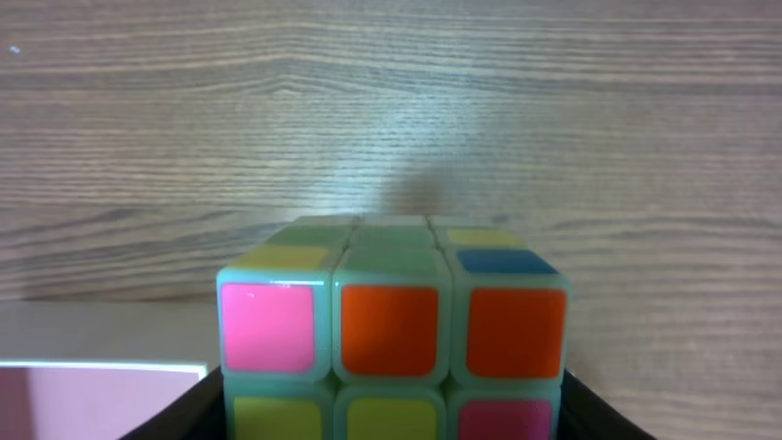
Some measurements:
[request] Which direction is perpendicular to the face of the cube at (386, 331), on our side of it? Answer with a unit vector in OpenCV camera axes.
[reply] x=-0.03, y=0.16, z=-0.99
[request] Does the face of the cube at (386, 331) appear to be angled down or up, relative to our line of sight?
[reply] down
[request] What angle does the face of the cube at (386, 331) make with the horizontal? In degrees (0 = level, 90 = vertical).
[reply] 3 degrees
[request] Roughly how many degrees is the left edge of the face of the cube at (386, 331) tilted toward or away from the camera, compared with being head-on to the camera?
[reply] away by 2 degrees
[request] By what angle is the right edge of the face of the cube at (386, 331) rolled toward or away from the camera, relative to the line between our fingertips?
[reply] toward by 2 degrees
